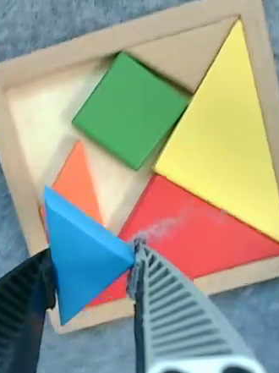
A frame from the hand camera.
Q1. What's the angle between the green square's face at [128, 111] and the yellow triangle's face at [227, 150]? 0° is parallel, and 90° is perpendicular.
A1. 3 deg

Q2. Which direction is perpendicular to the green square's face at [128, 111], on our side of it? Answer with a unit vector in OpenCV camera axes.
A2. x=0.08, y=0.08, z=-0.99

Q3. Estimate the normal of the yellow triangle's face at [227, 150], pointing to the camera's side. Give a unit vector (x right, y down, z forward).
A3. x=0.13, y=0.07, z=-0.99

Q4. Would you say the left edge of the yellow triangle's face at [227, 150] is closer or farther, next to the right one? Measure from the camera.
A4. Closer

